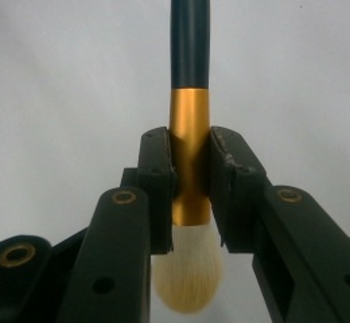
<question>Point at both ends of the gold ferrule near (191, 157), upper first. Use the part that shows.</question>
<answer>(189, 88) and (193, 225)</answer>
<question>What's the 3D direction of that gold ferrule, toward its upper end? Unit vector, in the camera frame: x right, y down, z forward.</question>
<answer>(-0.04, -0.95, -0.30)</answer>
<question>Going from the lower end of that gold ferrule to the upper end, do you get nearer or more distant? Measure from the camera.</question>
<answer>nearer</answer>
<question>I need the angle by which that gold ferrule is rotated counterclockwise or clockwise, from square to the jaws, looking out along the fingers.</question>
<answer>3 degrees counterclockwise</answer>
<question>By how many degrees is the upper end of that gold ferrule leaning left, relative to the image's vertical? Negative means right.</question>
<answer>2</answer>
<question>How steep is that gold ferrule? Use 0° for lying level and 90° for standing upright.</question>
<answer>29 degrees</answer>
